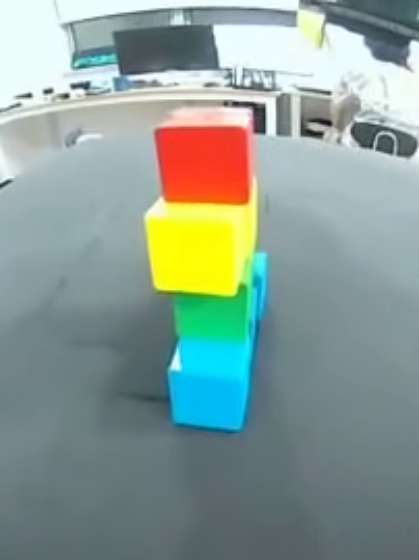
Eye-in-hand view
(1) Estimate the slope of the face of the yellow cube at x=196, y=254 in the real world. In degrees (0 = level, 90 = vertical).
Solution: 85°
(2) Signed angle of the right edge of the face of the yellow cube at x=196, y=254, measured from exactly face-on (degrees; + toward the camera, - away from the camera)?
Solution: 8
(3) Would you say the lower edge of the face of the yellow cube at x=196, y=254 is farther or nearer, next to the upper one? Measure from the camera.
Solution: farther
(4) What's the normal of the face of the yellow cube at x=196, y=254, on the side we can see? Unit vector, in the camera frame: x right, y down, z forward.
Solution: x=-0.10, y=0.42, z=-0.90
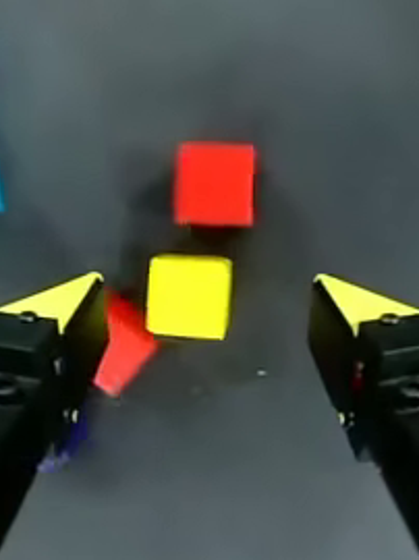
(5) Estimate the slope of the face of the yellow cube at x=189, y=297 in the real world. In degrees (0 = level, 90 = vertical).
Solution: 1°
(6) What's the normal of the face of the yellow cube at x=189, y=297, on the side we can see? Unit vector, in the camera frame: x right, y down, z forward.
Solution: x=-0.09, y=0.11, z=-0.99
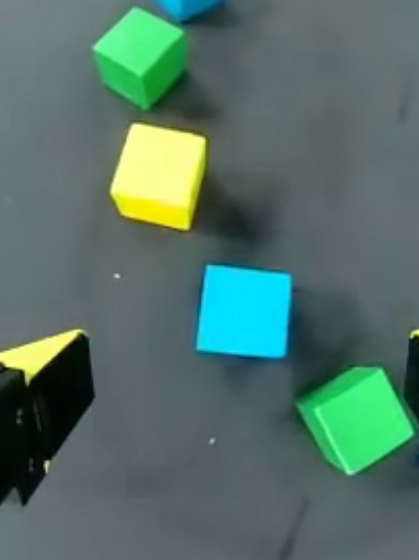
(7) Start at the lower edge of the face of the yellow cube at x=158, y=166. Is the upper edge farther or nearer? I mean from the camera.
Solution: farther
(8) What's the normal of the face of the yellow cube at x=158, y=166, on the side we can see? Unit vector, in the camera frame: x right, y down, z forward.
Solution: x=0.02, y=-0.14, z=-0.99
